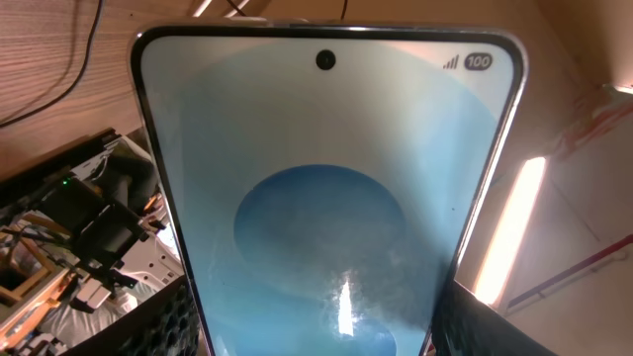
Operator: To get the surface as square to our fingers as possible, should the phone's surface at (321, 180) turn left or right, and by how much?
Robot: turn it 1 deg right
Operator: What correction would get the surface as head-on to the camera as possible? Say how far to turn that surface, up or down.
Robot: turn it 26 deg up
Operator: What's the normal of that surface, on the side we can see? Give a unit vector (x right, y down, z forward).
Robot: x=-0.01, y=0.43, z=-0.90
